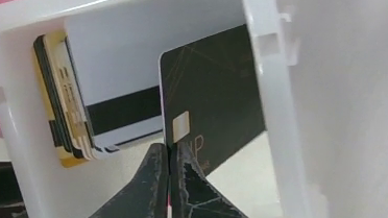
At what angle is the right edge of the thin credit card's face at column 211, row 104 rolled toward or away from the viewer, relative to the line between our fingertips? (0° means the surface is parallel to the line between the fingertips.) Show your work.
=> Normal (right, down, forward): [0.78, 0.23, -0.58]
Line between the fingertips: [1.00, 0.00, 0.04]
Result: Away by 49°.
